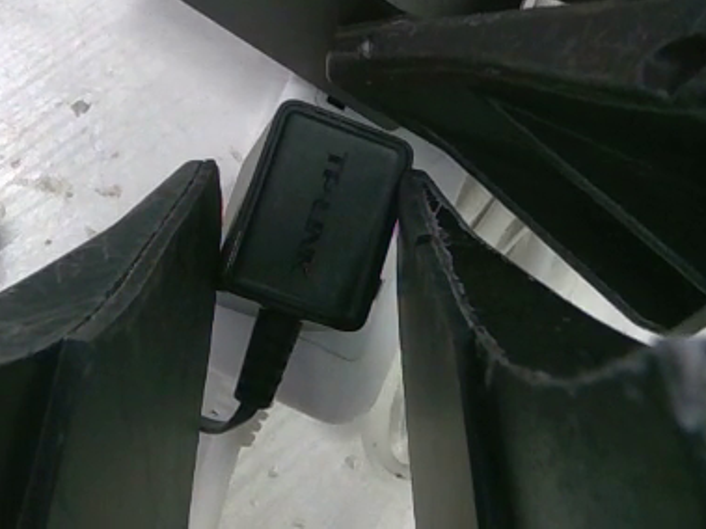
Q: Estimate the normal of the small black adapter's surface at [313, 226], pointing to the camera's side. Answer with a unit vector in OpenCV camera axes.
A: x=0.22, y=-0.08, z=-0.97
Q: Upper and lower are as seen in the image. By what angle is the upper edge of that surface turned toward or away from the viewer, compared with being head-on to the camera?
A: Away from the viewer by 7°.
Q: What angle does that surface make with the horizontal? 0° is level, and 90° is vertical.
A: 10°.
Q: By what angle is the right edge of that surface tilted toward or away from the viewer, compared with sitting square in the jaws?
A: Away from the viewer by 12°.
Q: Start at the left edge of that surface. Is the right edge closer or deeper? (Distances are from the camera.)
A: Deeper.
